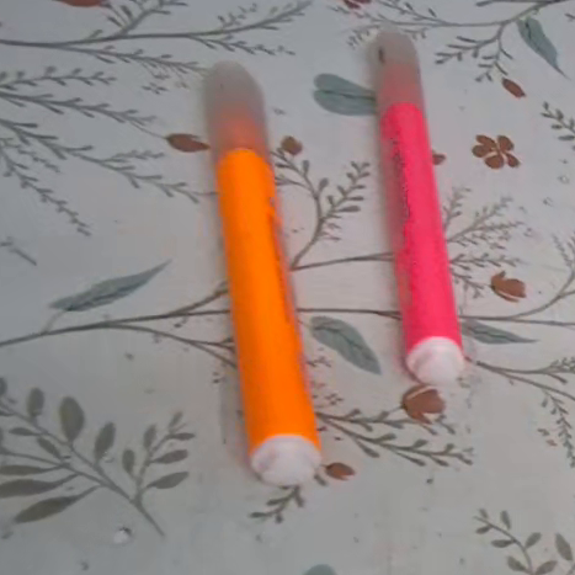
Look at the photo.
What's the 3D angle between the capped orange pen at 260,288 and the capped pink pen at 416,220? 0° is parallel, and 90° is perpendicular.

5°.

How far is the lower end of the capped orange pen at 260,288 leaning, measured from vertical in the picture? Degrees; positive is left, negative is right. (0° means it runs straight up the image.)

-8

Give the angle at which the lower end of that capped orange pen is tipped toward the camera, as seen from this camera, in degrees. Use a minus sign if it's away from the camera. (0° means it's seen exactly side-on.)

47

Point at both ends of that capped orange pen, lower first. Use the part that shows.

289,486 and 226,64

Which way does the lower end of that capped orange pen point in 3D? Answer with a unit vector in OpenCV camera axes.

(0.07, 0.71, -0.70)

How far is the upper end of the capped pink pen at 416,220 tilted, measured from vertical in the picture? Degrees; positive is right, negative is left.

-7

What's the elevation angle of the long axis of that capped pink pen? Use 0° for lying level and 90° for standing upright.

0°.

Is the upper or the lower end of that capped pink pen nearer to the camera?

The lower end.

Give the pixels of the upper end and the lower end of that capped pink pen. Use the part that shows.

394,33 and 435,385

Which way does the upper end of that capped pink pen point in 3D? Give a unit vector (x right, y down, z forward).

(0.02, -0.72, 0.69)

